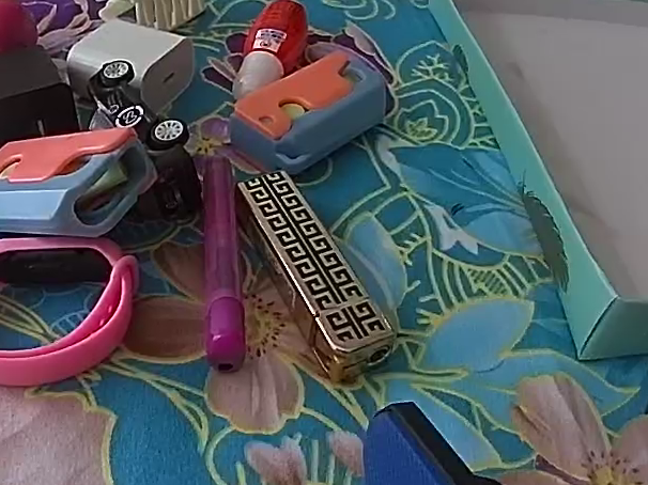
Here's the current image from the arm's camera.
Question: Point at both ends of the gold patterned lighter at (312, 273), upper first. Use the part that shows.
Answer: (251, 175) and (371, 372)

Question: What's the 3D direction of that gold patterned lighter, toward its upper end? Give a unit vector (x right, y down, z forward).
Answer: x=-0.46, y=-0.67, z=0.58

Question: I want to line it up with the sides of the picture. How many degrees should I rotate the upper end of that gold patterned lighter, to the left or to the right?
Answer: Turn it 31 degrees right.

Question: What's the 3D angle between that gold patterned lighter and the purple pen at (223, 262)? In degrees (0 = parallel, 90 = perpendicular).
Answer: 18 degrees.

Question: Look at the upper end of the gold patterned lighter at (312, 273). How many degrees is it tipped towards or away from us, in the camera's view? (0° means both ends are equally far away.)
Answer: 35 degrees away.

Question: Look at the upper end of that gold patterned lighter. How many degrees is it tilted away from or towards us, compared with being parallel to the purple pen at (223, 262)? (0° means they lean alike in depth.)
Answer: 5 degrees towards.

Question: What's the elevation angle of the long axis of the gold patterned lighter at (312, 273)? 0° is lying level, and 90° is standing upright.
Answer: 2 degrees.

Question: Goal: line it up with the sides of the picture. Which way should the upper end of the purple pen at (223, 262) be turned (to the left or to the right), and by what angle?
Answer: Turn it 4 degrees right.

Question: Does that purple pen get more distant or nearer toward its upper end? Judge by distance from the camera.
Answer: More distant.

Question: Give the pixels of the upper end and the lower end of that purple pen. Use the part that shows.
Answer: (214, 155) and (229, 370)

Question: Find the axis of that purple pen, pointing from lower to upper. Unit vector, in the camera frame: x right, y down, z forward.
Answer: x=-0.16, y=-0.74, z=0.66

